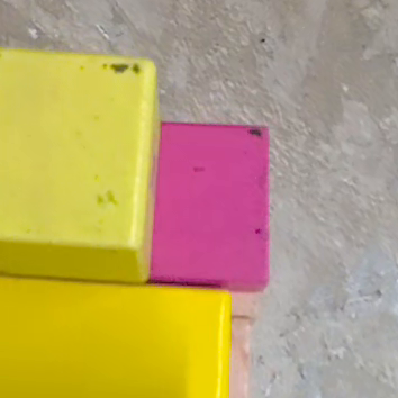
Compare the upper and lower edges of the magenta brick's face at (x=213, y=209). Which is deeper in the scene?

The upper edge

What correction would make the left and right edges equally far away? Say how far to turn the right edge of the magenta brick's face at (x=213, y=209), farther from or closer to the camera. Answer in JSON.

{"turn": "closer", "degrees": 2}

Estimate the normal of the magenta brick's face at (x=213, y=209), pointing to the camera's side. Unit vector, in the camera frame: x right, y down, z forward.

[0.02, -0.21, -0.98]

